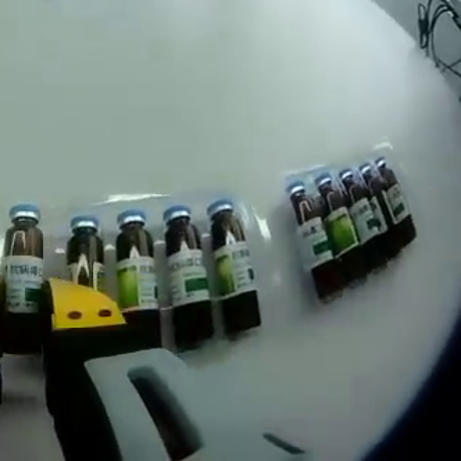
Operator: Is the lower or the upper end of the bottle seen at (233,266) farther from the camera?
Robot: The upper end.
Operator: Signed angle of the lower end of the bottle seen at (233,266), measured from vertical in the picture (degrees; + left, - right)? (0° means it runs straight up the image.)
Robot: -10
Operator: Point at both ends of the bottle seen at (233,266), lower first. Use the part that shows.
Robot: (242,332) and (218,200)
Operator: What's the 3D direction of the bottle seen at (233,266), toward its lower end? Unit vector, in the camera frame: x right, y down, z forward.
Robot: x=0.28, y=0.90, z=-0.32
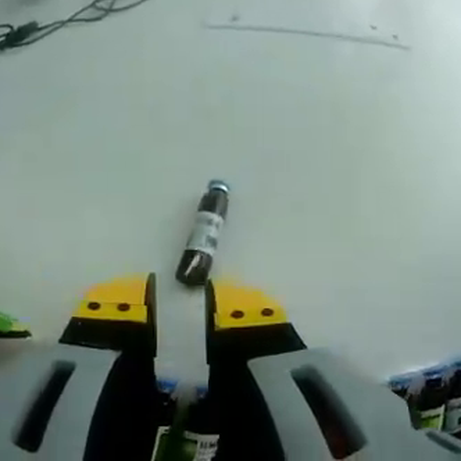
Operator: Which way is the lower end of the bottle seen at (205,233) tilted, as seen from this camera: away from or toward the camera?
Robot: Toward the camera.
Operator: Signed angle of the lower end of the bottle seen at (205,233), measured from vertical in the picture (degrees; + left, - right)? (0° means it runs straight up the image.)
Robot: 18
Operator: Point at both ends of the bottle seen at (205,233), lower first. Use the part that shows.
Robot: (187,285) and (221,181)
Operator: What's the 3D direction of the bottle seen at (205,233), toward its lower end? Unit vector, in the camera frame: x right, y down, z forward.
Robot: x=-0.23, y=0.88, z=-0.41
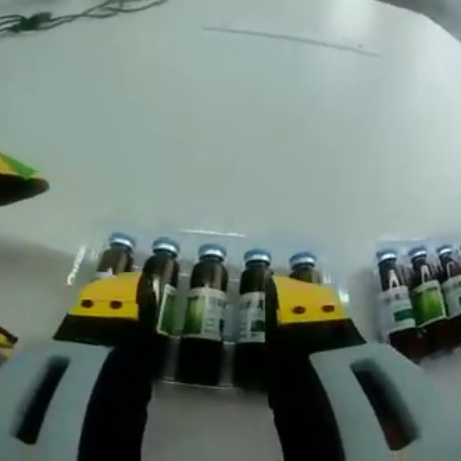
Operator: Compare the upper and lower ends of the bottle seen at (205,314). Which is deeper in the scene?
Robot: The upper end.
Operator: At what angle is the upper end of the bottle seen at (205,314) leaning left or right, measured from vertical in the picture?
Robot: 7 deg right.
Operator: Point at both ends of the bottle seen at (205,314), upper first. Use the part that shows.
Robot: (213,244) and (196,383)
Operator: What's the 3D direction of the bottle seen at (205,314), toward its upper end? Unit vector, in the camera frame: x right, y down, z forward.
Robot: x=0.04, y=-0.72, z=0.69
